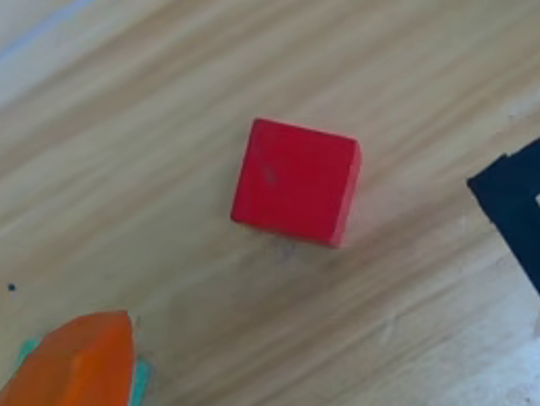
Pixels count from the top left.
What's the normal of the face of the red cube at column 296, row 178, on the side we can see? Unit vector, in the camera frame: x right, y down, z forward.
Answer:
x=-0.17, y=-0.13, z=-0.98
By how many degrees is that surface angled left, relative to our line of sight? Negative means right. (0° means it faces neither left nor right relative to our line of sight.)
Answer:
8
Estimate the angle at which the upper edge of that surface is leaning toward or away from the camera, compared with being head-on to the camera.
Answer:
away from the camera by 9 deg
